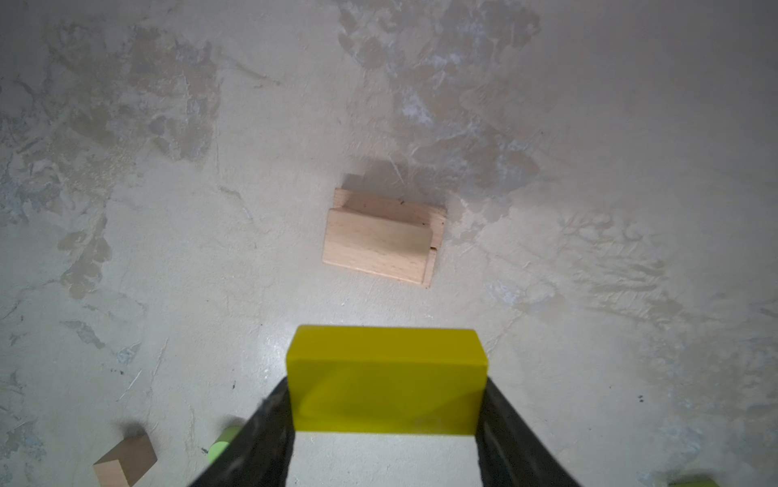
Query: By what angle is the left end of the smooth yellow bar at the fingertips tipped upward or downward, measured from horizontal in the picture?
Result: 1° upward
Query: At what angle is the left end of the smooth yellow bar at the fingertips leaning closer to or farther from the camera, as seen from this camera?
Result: 0°
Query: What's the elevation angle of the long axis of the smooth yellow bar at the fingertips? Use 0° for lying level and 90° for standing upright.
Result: 5°
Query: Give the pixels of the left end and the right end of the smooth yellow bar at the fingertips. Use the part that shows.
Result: 283,380 and 490,383
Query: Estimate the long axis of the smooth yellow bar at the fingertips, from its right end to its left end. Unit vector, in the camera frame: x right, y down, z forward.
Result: x=-1.00, y=-0.01, z=-0.01
